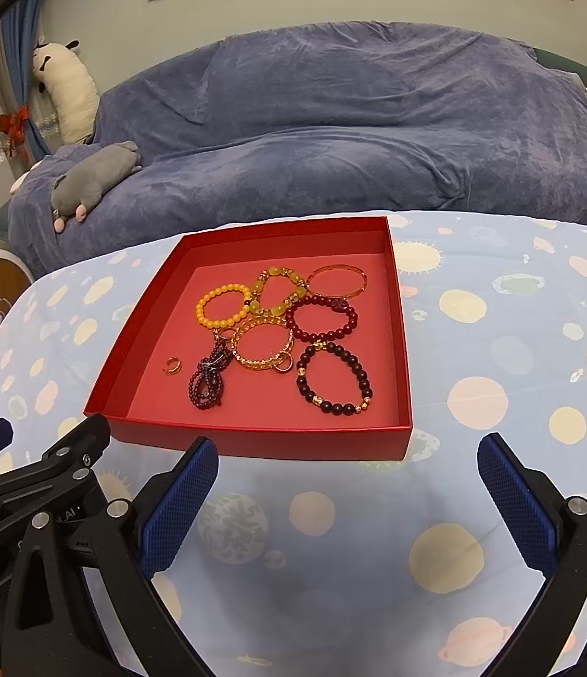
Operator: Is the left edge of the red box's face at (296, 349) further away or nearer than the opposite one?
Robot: further away
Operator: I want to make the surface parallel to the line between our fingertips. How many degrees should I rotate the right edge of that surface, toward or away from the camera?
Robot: turn it 4 degrees away from the camera
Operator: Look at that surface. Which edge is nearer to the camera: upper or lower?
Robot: the lower edge
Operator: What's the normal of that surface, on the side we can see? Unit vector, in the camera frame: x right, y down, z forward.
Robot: x=-0.19, y=-0.65, z=-0.73
